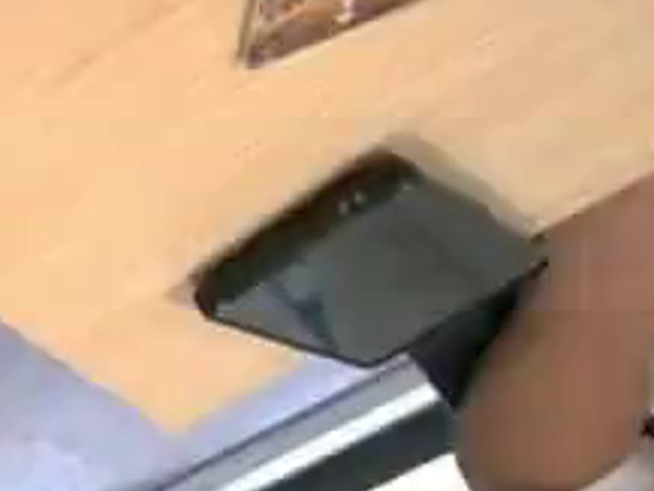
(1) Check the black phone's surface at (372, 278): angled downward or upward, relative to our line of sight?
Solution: Down
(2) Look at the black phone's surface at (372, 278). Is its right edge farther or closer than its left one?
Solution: Farther
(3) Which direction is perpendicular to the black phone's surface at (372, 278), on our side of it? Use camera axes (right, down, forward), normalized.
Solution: [0.57, 0.75, -0.34]
